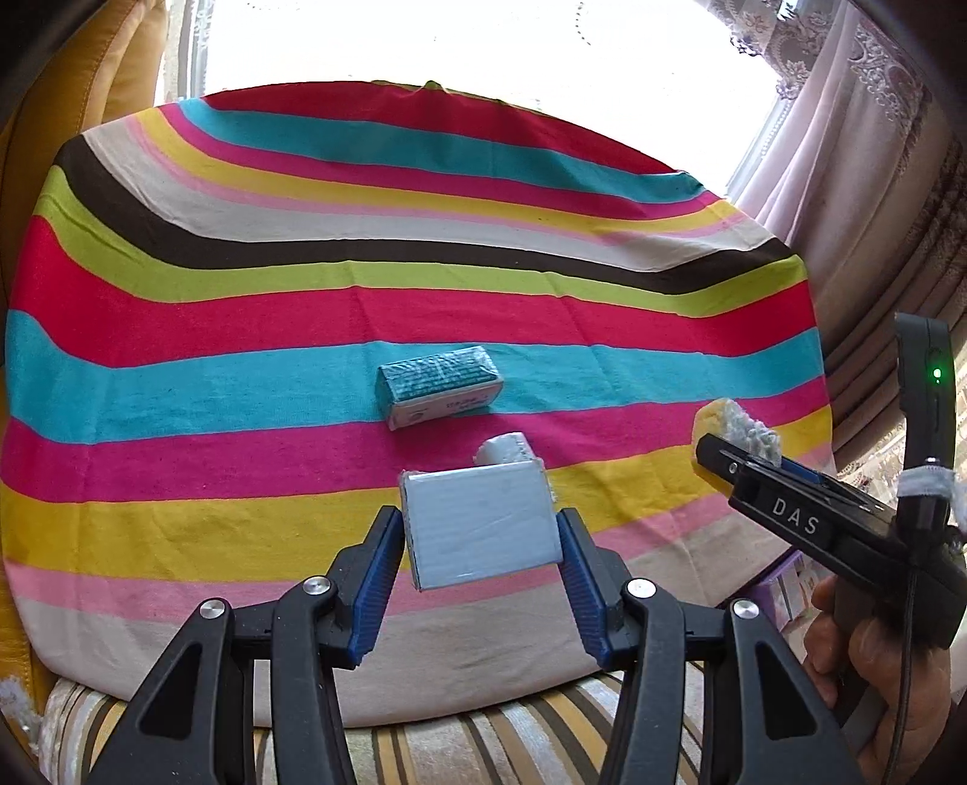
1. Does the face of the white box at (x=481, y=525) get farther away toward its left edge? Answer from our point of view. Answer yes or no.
no
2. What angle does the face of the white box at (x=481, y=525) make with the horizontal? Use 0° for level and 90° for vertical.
11 deg
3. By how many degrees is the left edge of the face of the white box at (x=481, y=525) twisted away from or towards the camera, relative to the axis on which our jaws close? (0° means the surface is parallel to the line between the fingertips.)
towards by 13 deg
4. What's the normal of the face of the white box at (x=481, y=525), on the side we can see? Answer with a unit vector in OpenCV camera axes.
(0.26, -0.45, -0.85)
